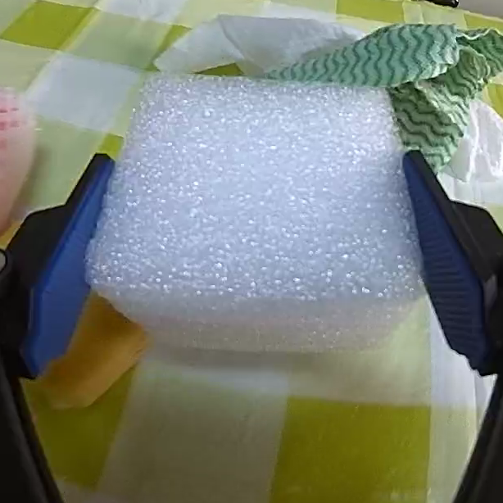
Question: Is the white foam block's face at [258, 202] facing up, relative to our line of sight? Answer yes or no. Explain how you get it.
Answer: Normal (right, down, forward): [0.05, -0.39, -0.92]
Result: yes

